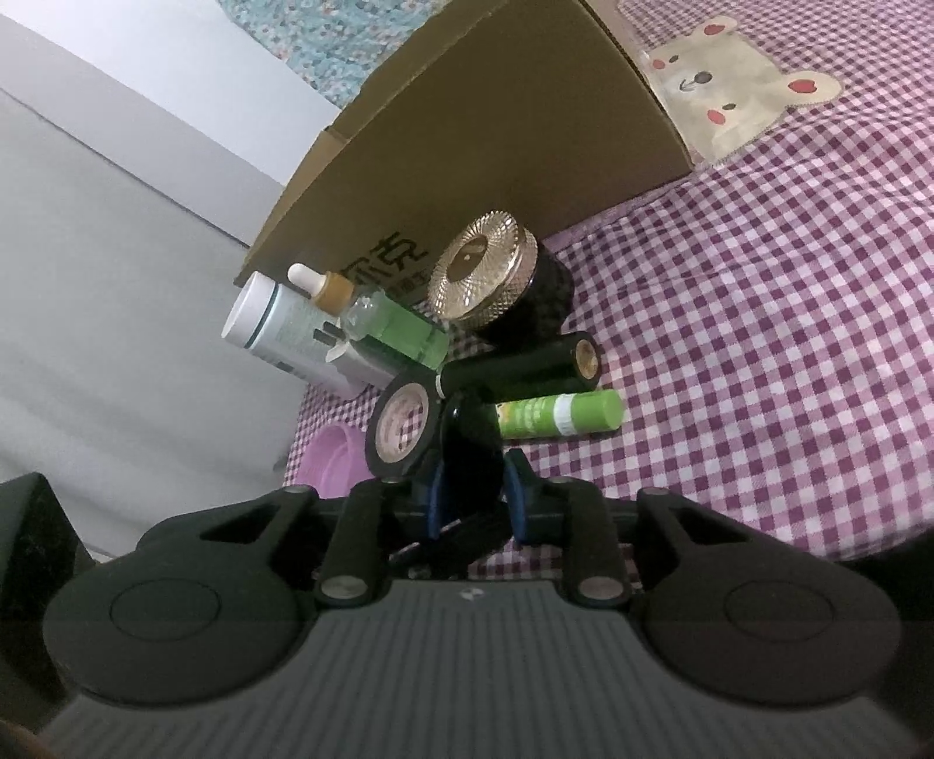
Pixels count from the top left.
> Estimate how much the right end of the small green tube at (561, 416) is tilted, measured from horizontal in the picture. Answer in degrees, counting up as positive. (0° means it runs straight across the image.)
6
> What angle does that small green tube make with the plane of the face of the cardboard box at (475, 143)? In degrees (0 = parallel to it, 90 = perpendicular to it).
3 degrees
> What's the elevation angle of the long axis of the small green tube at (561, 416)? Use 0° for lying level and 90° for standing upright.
4 degrees
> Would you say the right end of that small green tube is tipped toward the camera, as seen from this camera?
yes
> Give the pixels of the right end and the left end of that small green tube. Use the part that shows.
(624, 409) and (498, 422)
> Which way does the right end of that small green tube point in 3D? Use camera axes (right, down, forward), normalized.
(0.74, -0.13, -0.66)
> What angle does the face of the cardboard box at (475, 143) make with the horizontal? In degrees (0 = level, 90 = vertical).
89 degrees
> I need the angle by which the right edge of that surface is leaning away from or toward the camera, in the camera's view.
toward by 9 degrees
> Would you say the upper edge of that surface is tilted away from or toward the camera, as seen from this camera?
toward
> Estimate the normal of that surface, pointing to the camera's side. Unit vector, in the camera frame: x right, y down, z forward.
(-0.14, 0.90, -0.41)
